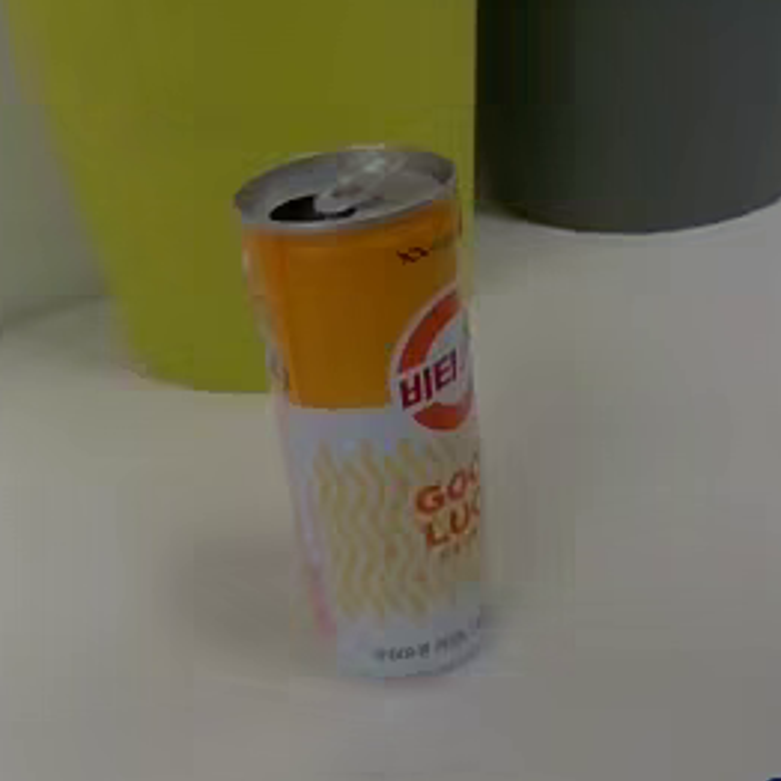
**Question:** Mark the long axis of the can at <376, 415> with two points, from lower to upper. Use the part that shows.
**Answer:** <414, 674> and <336, 150>

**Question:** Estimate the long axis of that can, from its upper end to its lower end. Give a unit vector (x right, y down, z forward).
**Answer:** x=0.13, y=0.88, z=0.47

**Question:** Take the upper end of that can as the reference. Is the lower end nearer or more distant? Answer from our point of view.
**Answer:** More distant.

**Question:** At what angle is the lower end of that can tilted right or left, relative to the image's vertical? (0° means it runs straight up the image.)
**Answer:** 9° right.

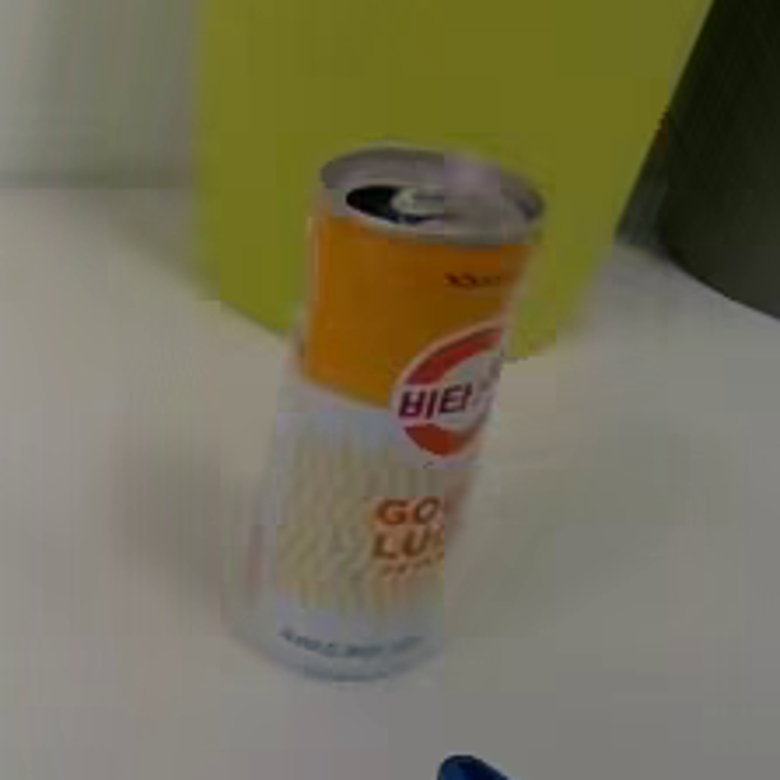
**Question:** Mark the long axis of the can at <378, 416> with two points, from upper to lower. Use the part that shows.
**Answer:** <437, 151> and <319, 674>

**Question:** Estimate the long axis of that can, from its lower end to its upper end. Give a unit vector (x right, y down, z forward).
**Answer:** x=0.18, y=-0.86, z=-0.48

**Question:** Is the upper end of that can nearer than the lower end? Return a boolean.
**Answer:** True

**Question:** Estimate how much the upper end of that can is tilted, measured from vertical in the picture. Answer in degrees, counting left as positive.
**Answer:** -13

